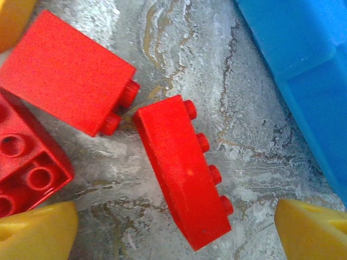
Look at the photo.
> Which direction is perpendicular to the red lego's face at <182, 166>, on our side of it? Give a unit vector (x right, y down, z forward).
[0.26, 0.02, -0.97]
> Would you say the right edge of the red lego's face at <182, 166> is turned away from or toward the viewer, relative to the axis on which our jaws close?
Away
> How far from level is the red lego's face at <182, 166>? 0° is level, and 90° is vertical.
3 degrees
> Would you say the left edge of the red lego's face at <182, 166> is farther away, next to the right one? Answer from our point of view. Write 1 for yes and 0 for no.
0
